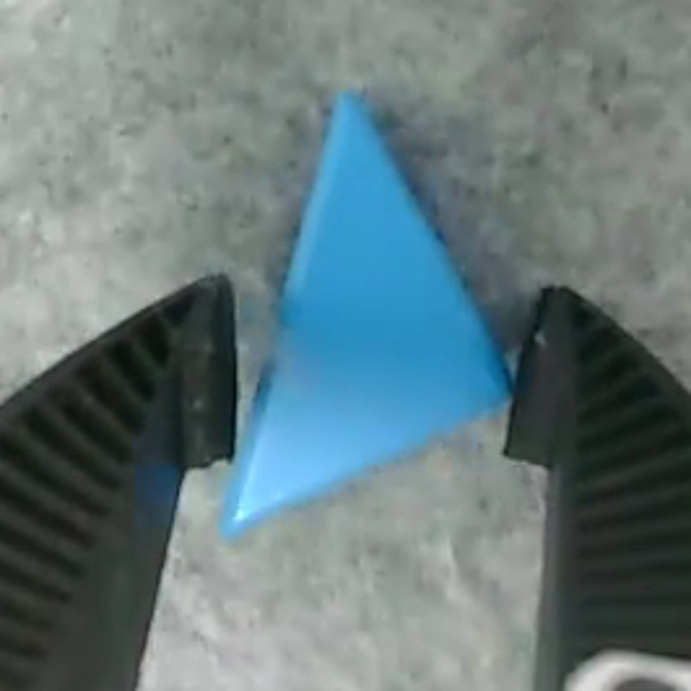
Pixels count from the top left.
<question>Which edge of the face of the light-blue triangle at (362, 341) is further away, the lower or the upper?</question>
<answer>the lower edge</answer>
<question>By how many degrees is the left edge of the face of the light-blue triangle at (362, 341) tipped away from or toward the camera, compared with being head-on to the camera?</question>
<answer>away from the camera by 4 degrees</answer>
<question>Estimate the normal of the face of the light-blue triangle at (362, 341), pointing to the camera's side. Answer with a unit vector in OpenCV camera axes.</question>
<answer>(-0.08, 0.33, -0.94)</answer>
